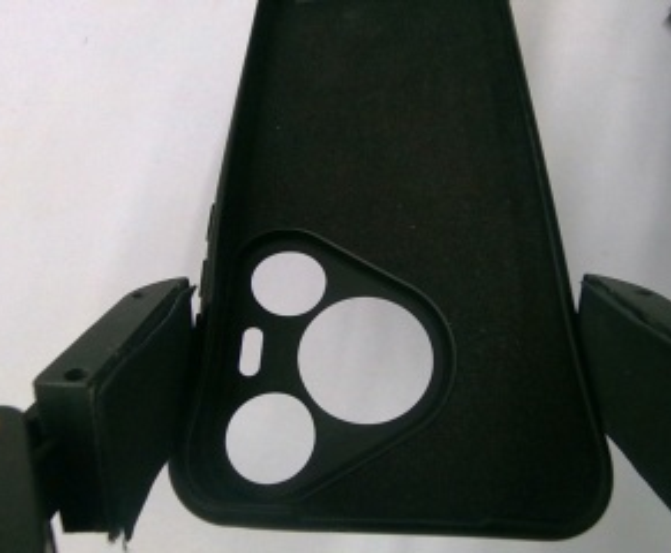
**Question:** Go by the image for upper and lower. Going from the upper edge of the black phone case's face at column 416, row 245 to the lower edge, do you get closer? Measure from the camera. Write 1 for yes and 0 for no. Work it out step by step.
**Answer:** Normal (right, down, forward): [-0.10, -0.47, -0.88]
Result: 1

